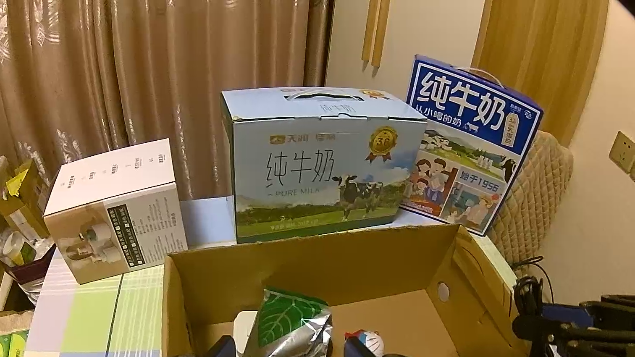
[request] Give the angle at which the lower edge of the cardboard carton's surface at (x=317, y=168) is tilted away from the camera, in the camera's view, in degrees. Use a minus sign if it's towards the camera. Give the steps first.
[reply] Normal (right, down, forward): [0.37, 0.51, -0.78]
Result: 32
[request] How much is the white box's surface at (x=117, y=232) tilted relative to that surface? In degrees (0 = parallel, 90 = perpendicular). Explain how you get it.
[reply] Normal (right, down, forward): [0.42, 0.53, -0.74]
Other normal: [0.37, 0.51, -0.78]
Result: 4°
